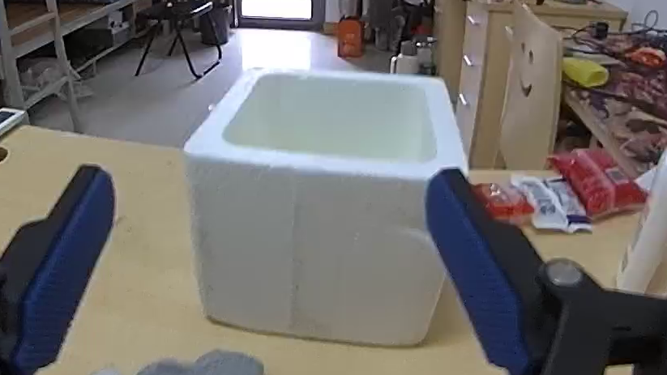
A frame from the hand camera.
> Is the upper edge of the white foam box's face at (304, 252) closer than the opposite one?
yes
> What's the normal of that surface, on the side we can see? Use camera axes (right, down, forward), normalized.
[-0.09, 0.54, -0.83]
